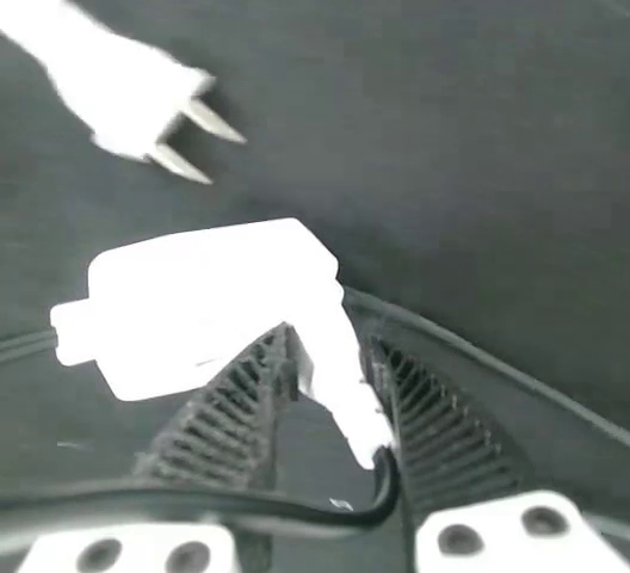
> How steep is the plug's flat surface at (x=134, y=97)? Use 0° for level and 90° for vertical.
4 deg
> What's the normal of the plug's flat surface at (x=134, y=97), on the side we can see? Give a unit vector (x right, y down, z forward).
x=0.00, y=0.35, z=-0.94
